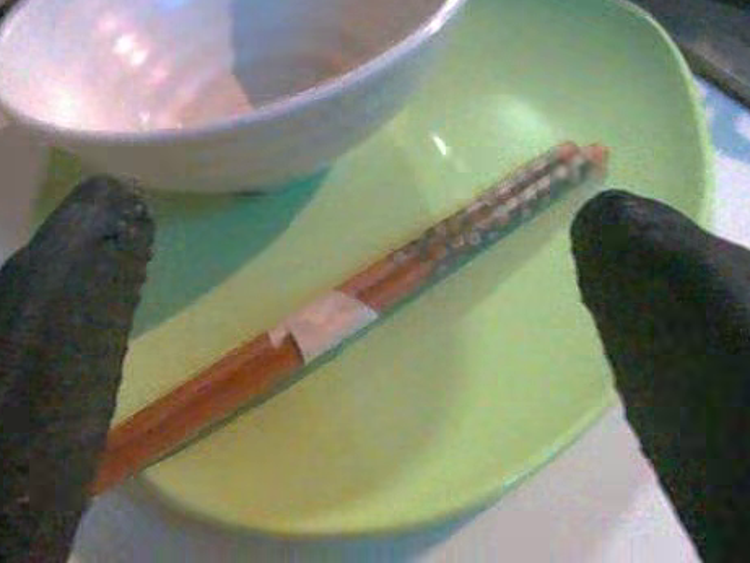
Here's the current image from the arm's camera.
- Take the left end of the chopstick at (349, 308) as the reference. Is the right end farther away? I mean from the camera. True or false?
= True.
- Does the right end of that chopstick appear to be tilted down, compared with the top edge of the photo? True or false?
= False.
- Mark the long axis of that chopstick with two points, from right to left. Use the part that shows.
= (602, 143) and (86, 477)
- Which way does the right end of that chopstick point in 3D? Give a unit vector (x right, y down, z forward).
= (0.77, -0.50, 0.40)
